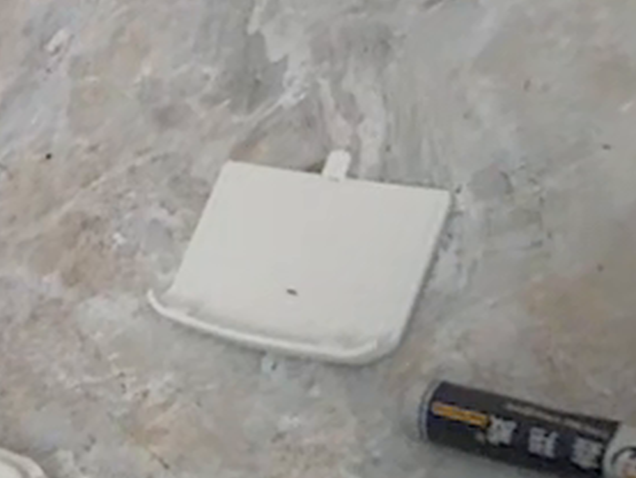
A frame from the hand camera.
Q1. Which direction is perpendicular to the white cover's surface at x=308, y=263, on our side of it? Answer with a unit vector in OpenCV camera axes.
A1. [-0.42, -0.52, -0.75]

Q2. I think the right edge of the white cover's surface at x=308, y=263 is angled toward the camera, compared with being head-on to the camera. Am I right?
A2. yes

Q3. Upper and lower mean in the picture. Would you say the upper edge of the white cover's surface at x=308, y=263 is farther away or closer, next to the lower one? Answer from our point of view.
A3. farther away

